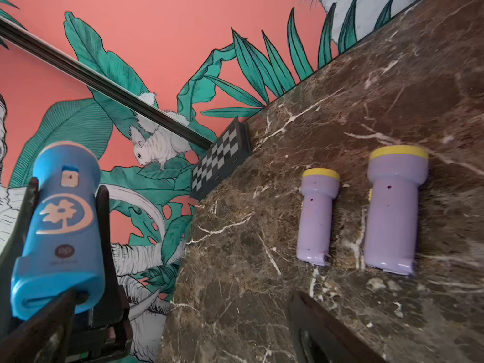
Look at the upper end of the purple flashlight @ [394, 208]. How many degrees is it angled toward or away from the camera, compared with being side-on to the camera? Away from the camera by 14 degrees.
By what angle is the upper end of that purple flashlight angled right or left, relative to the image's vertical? Right by 4 degrees.
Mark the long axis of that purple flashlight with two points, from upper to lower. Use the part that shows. [398, 145] and [389, 272]
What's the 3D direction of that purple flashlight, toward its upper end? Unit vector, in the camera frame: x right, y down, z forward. (0.20, -0.95, 0.25)
